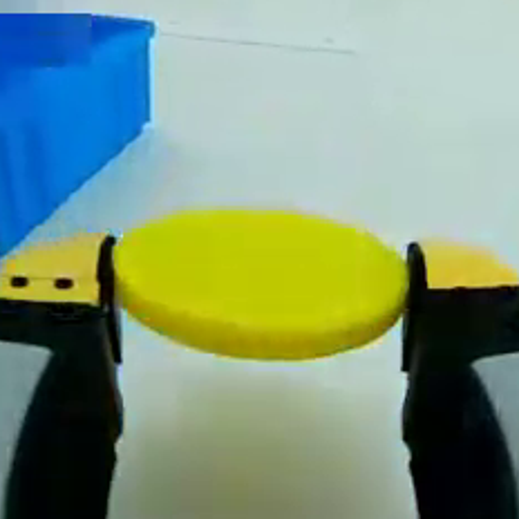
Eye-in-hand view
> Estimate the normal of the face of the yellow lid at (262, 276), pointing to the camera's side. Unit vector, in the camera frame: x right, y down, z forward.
(0.05, -0.83, -0.55)
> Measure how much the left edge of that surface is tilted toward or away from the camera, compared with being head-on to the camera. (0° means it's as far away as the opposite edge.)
toward by 5 deg
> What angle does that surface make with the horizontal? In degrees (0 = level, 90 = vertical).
10 deg
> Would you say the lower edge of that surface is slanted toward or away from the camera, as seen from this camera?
toward
